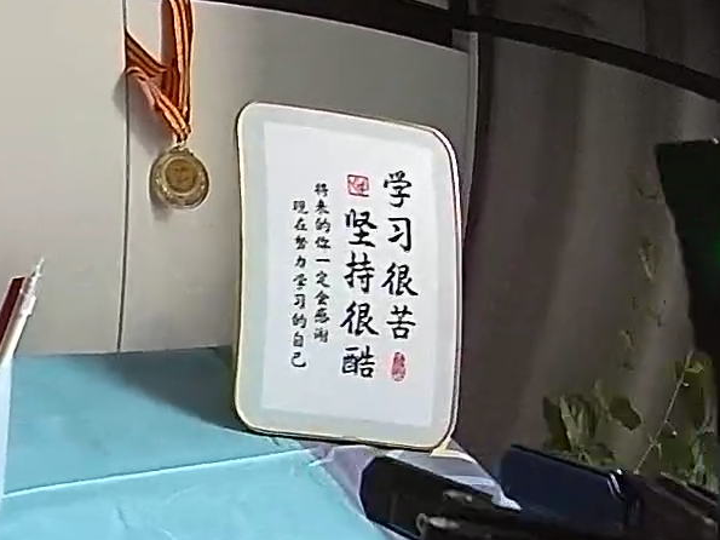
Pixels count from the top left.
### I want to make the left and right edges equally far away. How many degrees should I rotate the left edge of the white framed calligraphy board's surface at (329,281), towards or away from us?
turn it away from us by 20 deg

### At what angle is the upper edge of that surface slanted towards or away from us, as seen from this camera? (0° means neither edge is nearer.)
away by 7 deg

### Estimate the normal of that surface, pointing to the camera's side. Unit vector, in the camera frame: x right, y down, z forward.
(0.38, -0.13, -0.92)

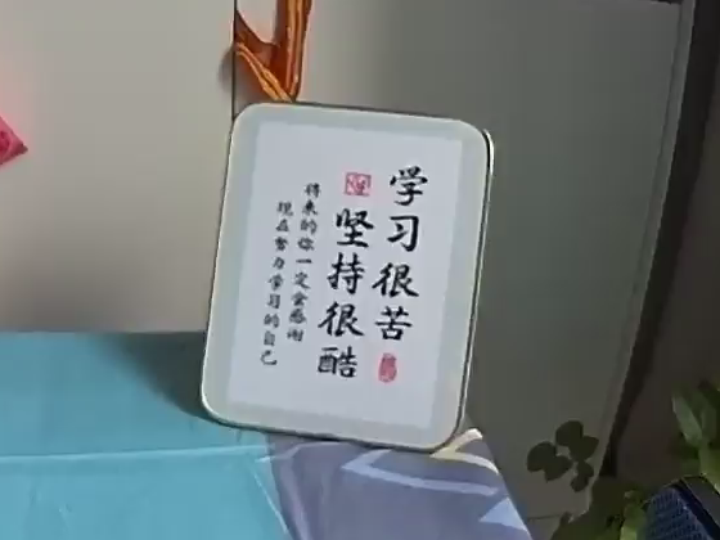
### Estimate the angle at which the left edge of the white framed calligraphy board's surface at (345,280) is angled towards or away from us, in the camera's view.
away by 6 deg

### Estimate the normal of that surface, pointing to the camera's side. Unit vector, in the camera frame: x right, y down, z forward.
(-0.09, -0.03, -1.00)

